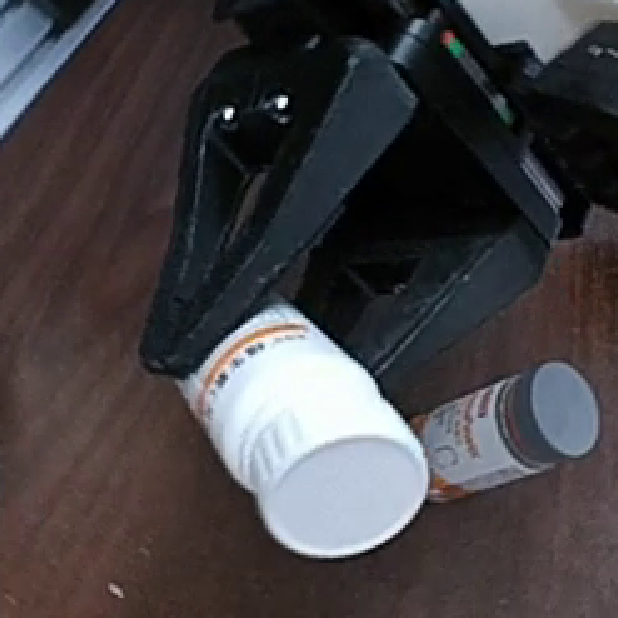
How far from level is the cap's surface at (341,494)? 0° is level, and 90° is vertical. 49 deg
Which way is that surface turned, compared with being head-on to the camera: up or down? down
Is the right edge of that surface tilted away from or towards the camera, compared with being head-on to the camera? away from the camera
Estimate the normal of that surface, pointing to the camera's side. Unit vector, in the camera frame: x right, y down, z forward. [0.27, 0.41, -0.87]
